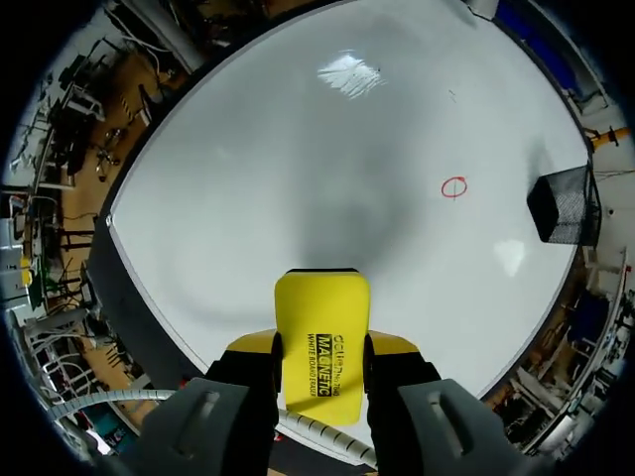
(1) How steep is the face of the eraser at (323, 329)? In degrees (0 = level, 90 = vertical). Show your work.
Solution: Normal (right, down, forward): (-0.02, -0.18, -0.98)
Up: (-0.08, 0.02, -1.00)
Result: 12 degrees
